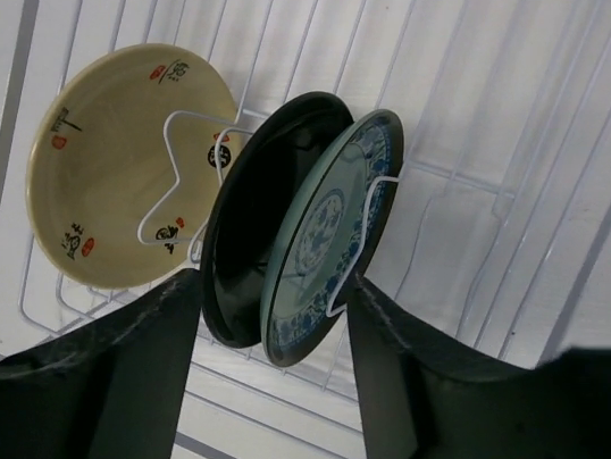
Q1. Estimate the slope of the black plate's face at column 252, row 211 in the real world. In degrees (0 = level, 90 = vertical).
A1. 61 deg

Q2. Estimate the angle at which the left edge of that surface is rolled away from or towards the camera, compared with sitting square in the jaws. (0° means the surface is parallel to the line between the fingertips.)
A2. 46 deg towards the camera

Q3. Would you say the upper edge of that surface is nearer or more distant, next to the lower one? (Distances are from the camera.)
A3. nearer

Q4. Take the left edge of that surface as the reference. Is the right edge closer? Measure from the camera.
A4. no

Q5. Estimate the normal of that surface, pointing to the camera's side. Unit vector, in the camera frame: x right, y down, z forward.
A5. [0.73, 0.33, -0.60]

